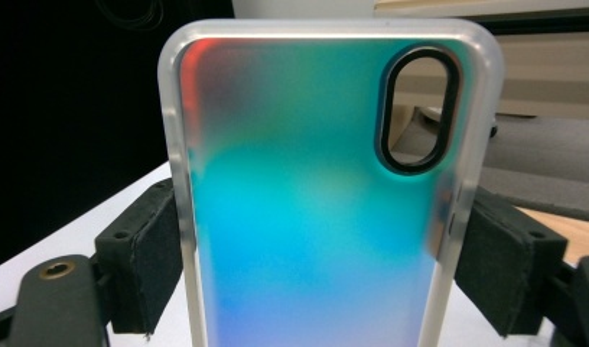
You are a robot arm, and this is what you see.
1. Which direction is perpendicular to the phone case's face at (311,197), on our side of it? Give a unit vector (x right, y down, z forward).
[0.02, 0.35, -0.94]
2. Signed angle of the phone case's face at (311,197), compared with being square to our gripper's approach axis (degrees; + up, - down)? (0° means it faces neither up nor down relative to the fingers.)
-3
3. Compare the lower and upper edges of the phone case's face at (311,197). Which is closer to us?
upper
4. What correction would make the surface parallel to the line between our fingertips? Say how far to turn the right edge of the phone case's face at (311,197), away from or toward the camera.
turn it 1° away from the camera
